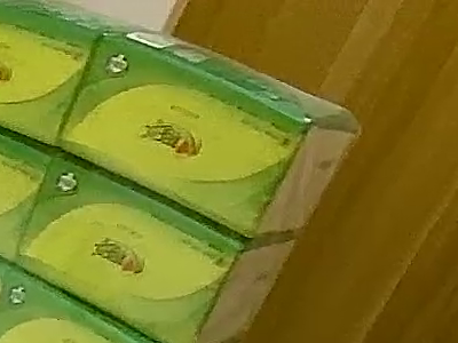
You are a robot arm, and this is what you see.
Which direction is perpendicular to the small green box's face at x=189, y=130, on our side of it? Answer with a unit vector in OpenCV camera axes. (-0.35, -0.02, -0.94)
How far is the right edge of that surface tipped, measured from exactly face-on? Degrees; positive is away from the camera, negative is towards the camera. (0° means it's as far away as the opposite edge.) -23
